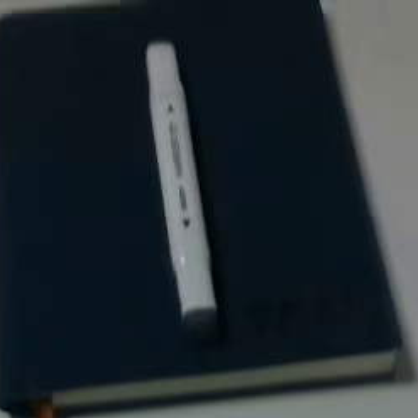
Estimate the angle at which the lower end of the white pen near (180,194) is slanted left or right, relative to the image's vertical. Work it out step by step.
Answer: Ends: lower (201,336); upper (157,42)
Result: right by 8°
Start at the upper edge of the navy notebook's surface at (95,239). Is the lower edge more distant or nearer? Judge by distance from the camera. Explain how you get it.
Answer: Normal (right, down, forward): [-0.03, -0.66, -0.76]
Result: nearer
